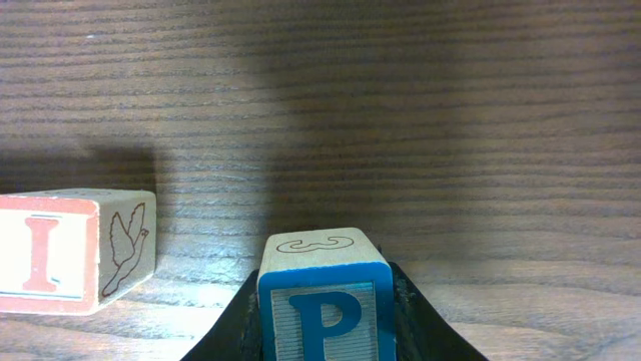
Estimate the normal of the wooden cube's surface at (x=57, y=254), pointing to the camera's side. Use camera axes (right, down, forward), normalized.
(0.01, 0.03, -1.00)
